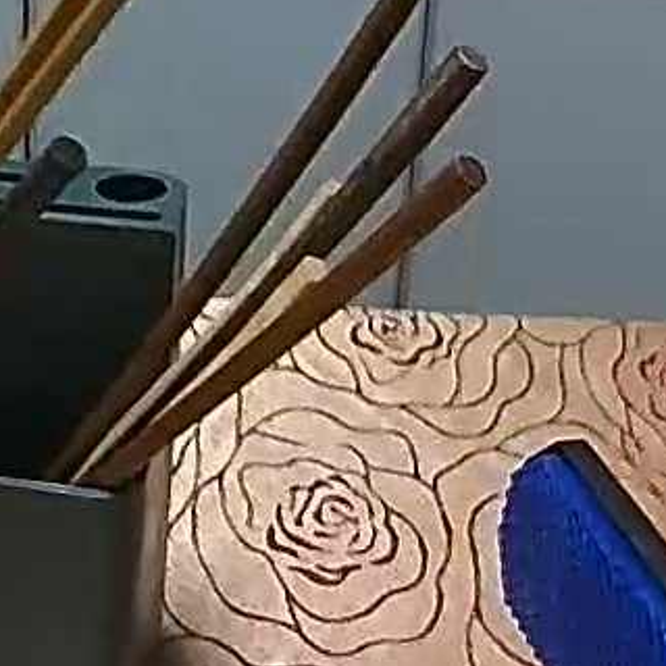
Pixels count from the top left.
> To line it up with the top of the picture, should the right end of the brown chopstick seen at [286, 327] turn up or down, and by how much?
Turn it 40° down.
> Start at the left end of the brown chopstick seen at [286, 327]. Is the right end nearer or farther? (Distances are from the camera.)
Nearer.
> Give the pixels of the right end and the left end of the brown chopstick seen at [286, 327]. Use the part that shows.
[478, 159] and [88, 487]
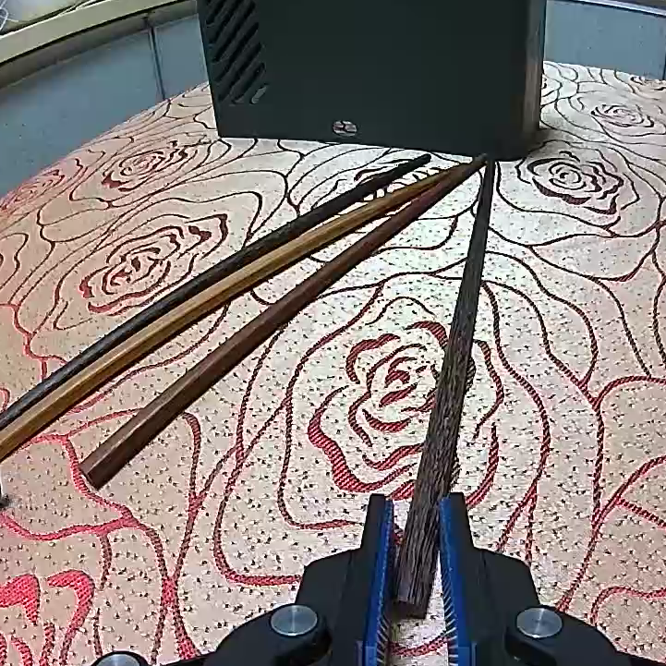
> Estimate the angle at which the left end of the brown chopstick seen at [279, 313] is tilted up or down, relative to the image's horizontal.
39° down.
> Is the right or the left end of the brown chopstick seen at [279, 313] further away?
The right end.
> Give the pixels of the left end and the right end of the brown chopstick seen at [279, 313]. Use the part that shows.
[86, 480] and [485, 160]
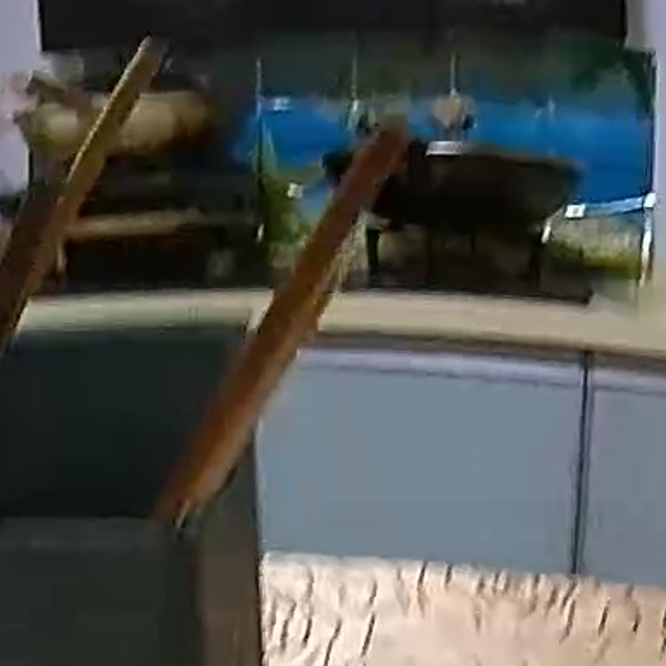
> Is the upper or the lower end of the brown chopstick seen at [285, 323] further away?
The lower end.
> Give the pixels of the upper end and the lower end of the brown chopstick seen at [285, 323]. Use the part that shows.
[400, 122] and [174, 530]
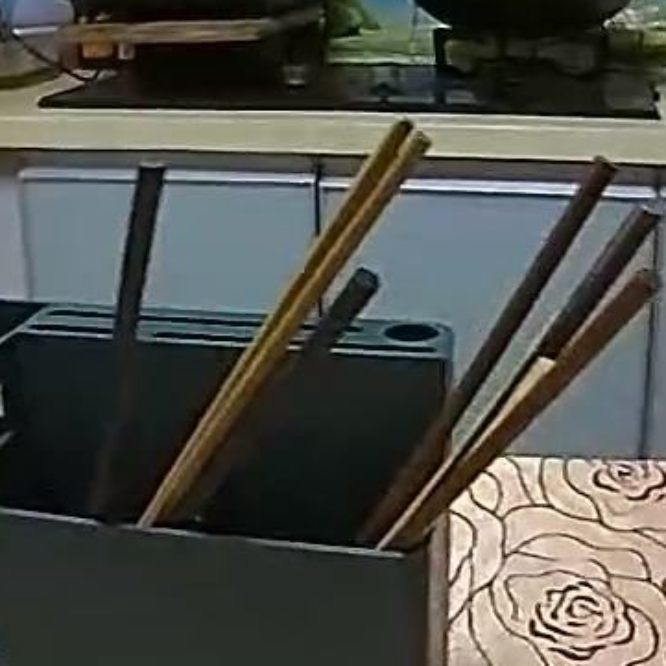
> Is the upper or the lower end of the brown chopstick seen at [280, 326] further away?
The lower end.
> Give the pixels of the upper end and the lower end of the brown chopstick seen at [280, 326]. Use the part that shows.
[416, 126] and [145, 527]
